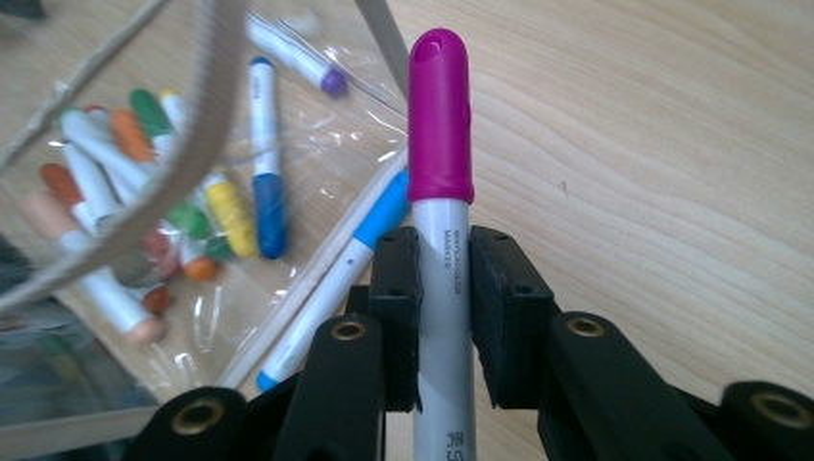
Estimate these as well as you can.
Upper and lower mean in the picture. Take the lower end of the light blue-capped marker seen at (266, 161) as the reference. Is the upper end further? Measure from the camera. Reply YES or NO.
YES
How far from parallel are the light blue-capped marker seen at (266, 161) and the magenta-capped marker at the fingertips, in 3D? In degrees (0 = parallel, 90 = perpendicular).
16 degrees
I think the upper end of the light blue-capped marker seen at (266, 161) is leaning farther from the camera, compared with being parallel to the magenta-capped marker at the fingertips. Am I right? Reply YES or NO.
YES
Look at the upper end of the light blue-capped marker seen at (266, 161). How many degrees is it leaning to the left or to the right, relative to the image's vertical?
To the left by 4 degrees
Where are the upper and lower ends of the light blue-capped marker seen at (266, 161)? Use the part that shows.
(259, 56) and (273, 258)
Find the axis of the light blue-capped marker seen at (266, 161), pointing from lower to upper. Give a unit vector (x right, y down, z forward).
(-0.18, -0.92, 0.35)
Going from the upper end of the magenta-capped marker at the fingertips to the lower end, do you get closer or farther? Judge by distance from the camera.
Closer
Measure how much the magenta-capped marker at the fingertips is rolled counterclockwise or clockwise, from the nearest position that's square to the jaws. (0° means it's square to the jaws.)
Counterclockwise by 1 degree
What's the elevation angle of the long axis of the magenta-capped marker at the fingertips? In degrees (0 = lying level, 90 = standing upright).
9 degrees
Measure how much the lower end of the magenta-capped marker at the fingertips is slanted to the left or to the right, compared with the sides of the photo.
To the right by 1 degree
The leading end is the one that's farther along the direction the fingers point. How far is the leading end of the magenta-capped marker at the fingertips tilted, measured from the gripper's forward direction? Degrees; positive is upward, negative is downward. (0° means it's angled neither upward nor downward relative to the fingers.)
64
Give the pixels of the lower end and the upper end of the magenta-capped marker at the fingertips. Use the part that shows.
(442, 203) and (438, 29)
